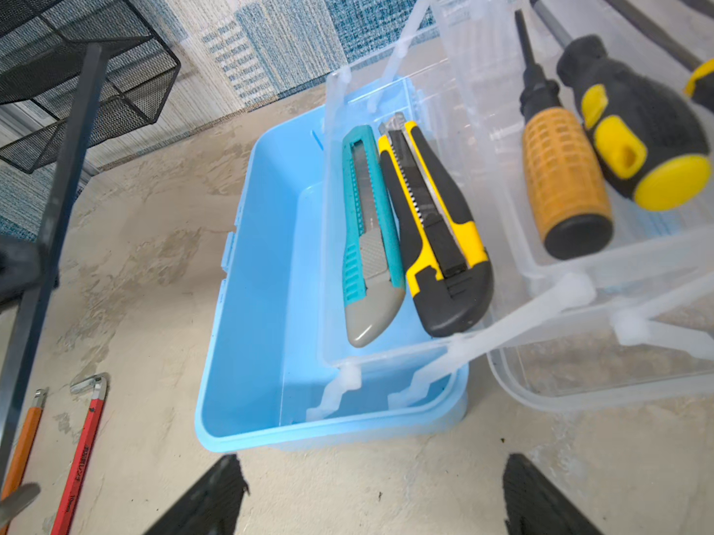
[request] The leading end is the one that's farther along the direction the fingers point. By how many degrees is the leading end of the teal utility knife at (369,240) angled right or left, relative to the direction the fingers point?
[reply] left by 4°
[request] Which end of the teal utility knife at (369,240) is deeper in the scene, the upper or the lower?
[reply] upper
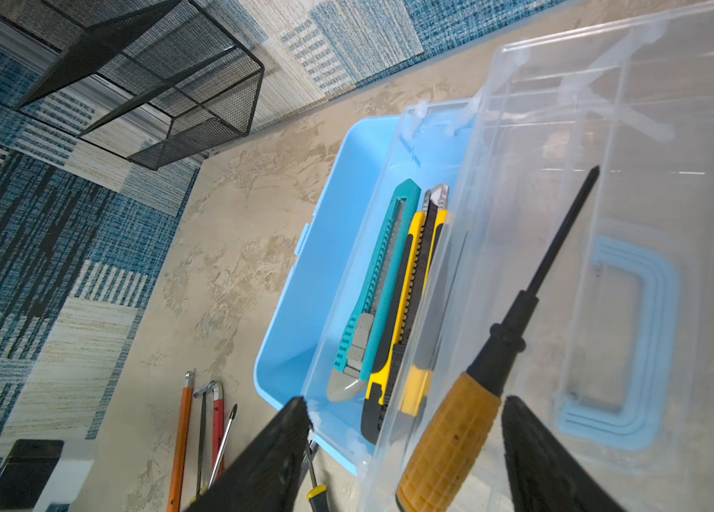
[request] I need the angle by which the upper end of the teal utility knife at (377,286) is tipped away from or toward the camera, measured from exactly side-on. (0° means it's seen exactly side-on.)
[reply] away by 10°
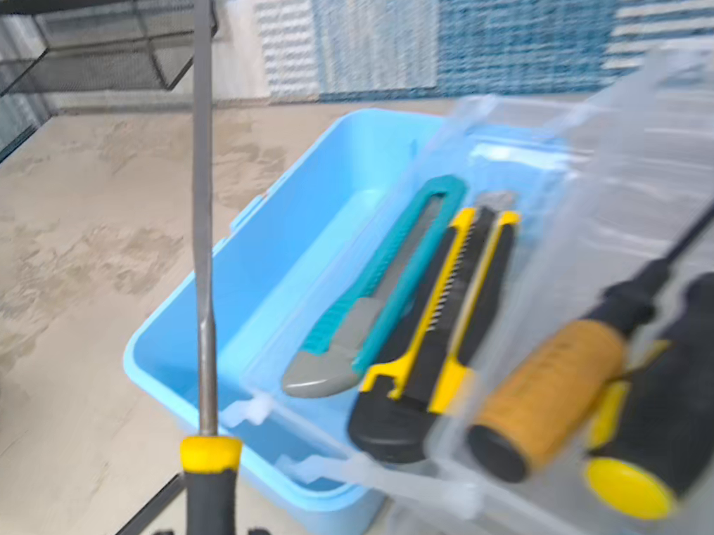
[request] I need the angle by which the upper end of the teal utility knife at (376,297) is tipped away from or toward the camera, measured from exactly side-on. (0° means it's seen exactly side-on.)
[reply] away by 40°
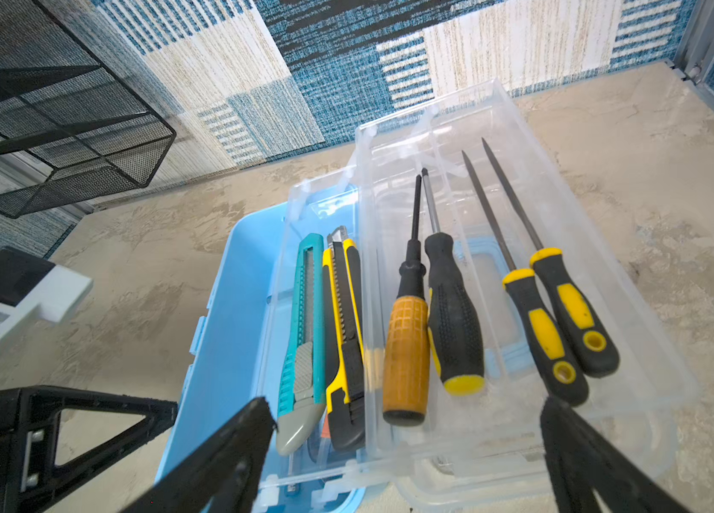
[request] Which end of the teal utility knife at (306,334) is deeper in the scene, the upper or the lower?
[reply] upper
